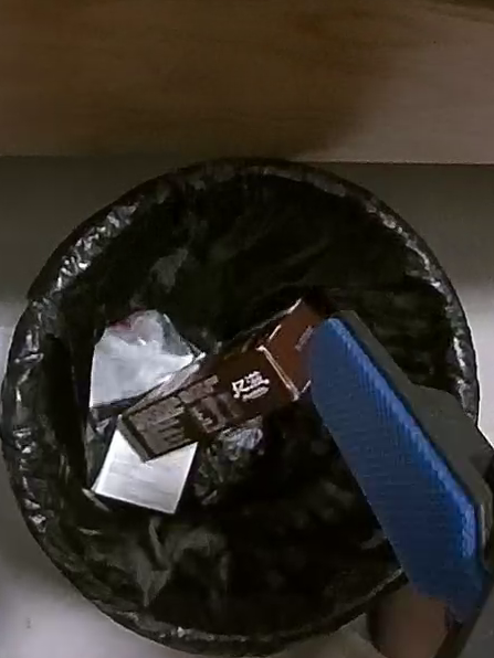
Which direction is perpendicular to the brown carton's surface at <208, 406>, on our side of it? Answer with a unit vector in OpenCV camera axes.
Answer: (-0.43, 0.43, -0.79)
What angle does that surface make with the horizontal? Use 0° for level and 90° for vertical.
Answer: 57 degrees.
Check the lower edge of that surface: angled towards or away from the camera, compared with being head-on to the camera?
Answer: Away.
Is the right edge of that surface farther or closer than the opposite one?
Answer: Closer.
